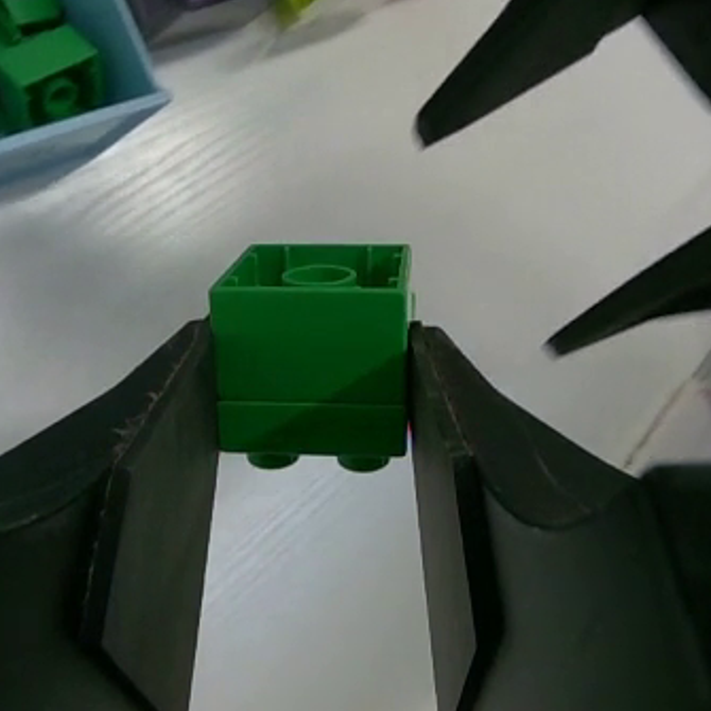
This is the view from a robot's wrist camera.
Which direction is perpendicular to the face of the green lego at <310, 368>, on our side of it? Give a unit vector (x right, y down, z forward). x=-0.09, y=0.37, z=-0.92
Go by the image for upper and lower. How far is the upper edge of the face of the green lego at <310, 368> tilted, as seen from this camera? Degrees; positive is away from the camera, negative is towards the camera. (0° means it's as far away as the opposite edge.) -23
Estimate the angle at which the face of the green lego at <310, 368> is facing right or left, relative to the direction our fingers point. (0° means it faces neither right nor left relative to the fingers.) left by 7 degrees
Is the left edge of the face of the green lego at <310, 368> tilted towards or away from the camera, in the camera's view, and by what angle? away by 9 degrees
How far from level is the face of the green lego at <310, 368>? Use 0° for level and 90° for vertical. 48 degrees
